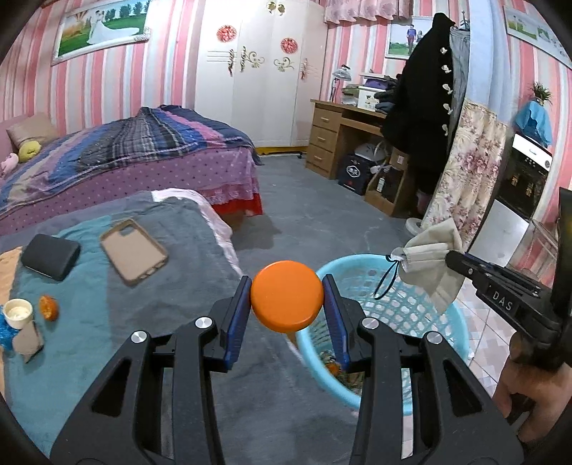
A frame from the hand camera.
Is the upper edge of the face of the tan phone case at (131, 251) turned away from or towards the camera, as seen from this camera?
Away.

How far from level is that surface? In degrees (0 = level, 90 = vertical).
2 degrees.

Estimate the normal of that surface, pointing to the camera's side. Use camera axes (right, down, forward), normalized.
(0.09, -0.81, -0.58)

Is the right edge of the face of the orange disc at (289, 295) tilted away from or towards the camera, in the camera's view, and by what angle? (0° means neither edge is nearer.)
Away by 4 degrees.

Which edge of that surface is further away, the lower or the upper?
Upper.

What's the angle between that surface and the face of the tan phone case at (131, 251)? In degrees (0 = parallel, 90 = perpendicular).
20 degrees.

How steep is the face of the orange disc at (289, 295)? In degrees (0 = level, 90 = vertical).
18 degrees.

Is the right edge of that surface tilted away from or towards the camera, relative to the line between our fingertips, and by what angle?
Away by 2 degrees.

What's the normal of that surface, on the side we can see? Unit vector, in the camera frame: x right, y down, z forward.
(0.06, -0.56, -0.83)

